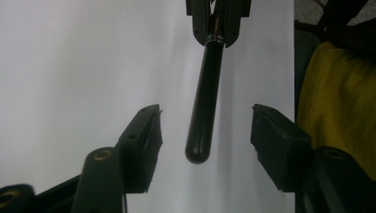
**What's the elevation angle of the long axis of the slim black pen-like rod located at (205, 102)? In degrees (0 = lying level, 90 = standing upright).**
16 degrees

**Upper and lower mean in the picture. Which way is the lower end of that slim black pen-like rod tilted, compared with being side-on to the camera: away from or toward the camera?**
Toward the camera

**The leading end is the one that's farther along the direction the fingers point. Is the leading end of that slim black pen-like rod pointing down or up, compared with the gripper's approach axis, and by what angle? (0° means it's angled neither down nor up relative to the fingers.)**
41 degrees up

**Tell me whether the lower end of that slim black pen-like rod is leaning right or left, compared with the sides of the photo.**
Left

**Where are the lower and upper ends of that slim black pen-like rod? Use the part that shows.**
(195, 163) and (215, 41)

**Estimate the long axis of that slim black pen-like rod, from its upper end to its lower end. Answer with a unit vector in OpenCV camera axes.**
x=-0.18, y=0.84, z=-0.51

